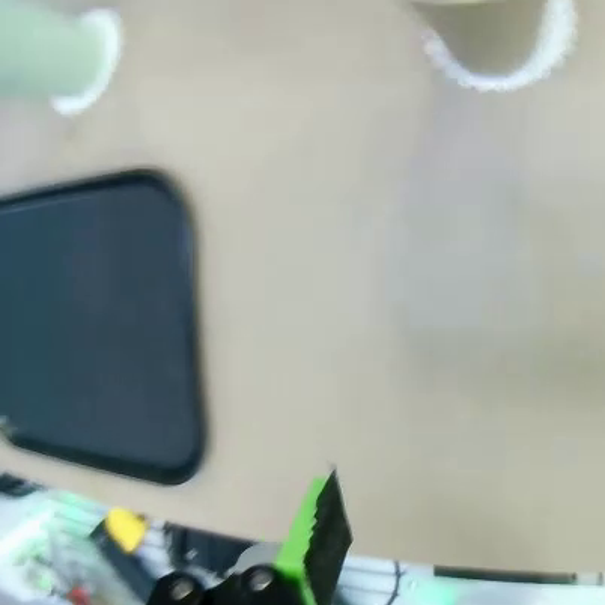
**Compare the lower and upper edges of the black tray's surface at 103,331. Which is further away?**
lower

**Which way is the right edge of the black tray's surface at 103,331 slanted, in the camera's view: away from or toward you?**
toward

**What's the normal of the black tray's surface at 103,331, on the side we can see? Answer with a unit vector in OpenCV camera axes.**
[-0.40, 0.14, -0.90]

